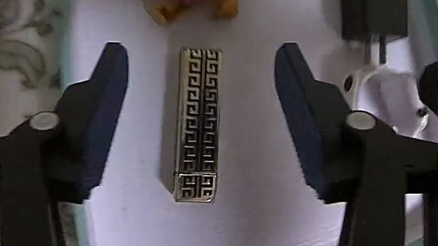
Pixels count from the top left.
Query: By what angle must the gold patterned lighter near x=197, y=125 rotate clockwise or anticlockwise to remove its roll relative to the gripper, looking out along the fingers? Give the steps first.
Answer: Ends: upper x=198, y=48; lower x=196, y=202
Axis, lower to upper (right, down, forward): [0.00, -1.00, -0.02]
Fingers: [-0.06, -0.66, 0.75]
Result: turn it anticlockwise by 1°
